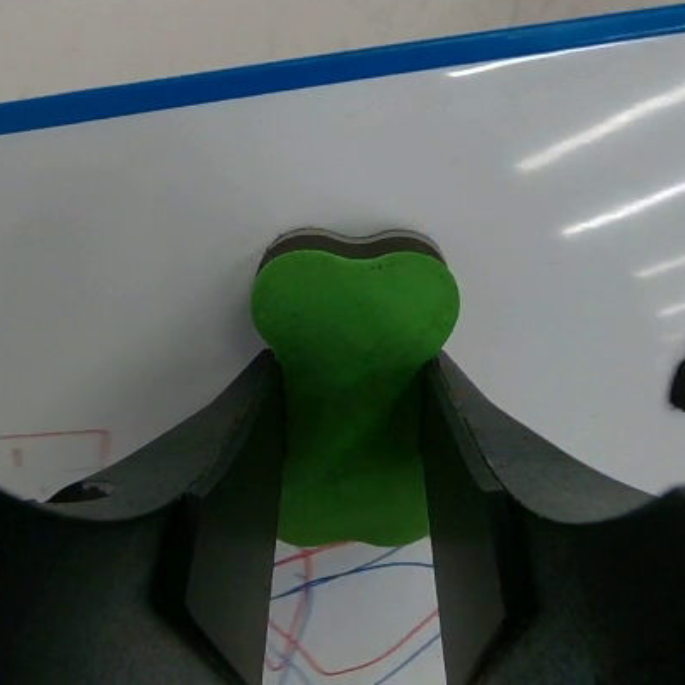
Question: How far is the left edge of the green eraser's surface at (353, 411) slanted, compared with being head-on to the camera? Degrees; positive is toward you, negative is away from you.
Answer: 3

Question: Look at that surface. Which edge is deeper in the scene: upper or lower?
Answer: lower

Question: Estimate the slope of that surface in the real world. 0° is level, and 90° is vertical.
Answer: 39 degrees

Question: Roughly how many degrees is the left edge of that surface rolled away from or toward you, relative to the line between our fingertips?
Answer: 3 degrees toward

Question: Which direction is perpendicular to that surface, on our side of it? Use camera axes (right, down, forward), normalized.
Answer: x=0.02, y=0.49, z=-0.87

